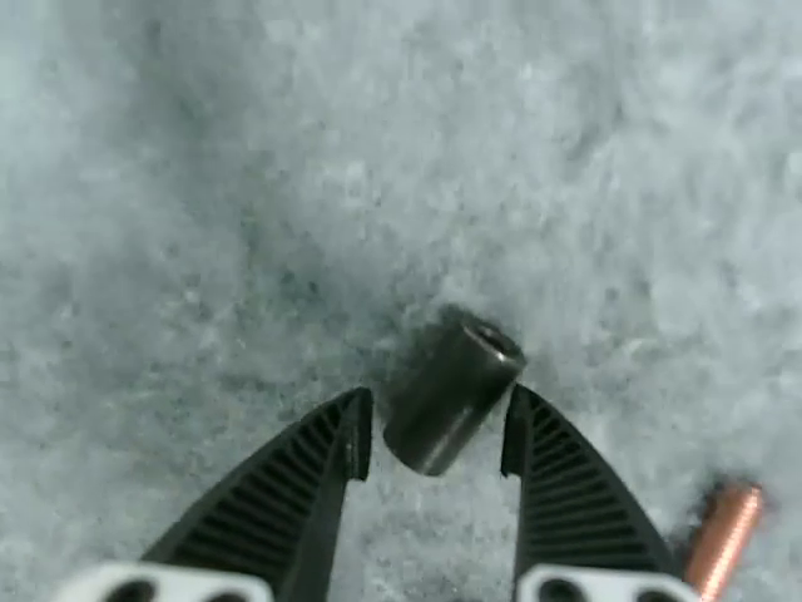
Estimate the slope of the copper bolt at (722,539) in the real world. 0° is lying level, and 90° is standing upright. 4 degrees
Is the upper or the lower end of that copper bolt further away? Lower
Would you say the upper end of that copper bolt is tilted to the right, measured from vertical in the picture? Yes
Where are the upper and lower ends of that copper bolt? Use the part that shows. (749,482) and (695,597)
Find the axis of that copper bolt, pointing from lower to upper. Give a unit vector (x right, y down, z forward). (0.31, -0.94, -0.17)
